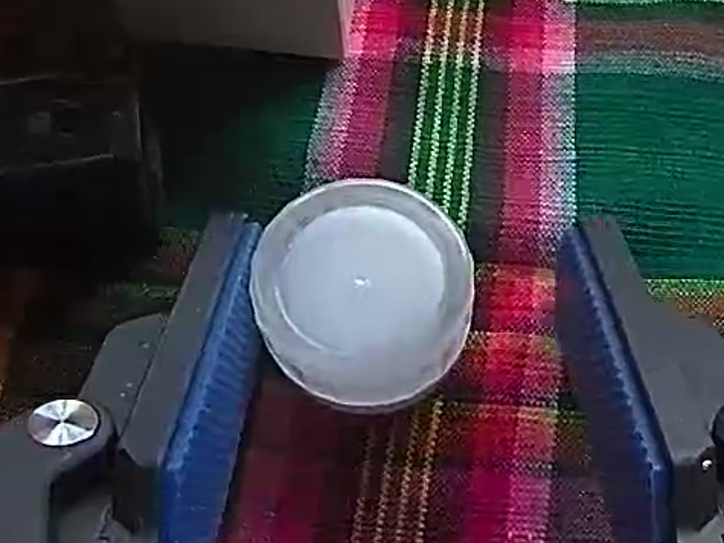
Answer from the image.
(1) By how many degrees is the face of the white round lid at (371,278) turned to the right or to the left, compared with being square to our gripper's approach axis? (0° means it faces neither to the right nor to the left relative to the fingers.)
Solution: 2° right
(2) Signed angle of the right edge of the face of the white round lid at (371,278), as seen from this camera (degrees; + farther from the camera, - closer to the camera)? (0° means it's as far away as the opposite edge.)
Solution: 0
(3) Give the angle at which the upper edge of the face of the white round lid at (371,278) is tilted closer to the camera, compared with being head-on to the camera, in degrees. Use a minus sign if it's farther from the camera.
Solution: -13
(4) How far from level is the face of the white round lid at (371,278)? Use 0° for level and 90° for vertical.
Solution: 9°
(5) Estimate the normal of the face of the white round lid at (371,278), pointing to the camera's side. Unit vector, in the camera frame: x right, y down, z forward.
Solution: [-0.01, -0.23, -0.97]
